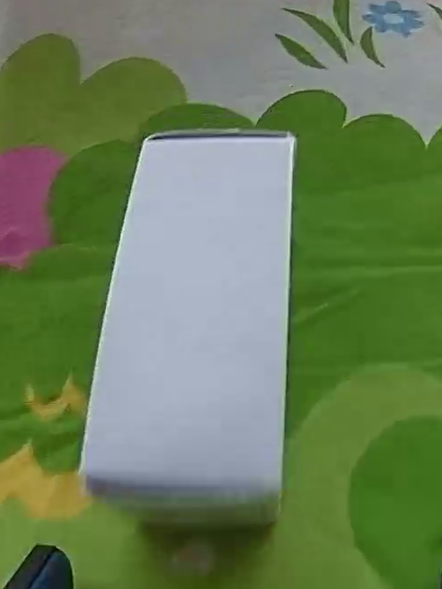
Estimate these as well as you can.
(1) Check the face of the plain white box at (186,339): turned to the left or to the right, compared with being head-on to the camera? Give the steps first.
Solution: Normal (right, down, forward): (-0.08, -0.50, -0.87)
Result: to the left
